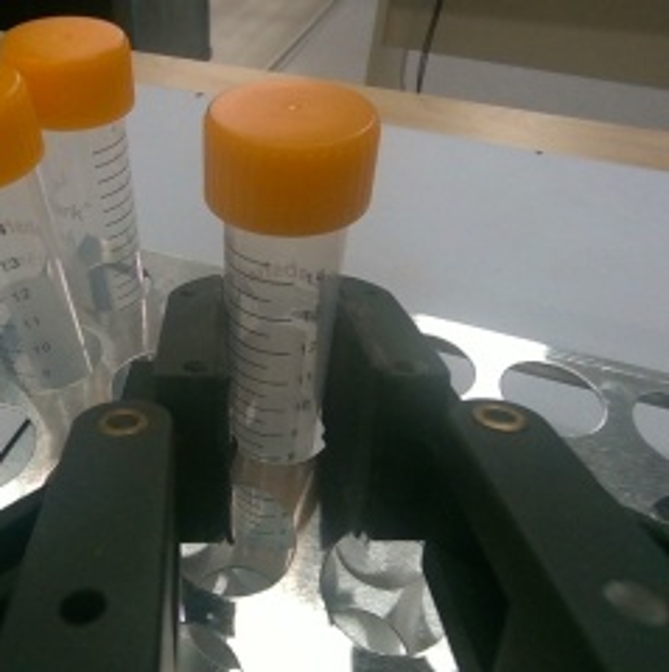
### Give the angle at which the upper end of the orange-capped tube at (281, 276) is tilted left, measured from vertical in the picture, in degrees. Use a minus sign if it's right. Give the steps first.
Ends: upper (287, 79); lower (275, 463)
Result: -2

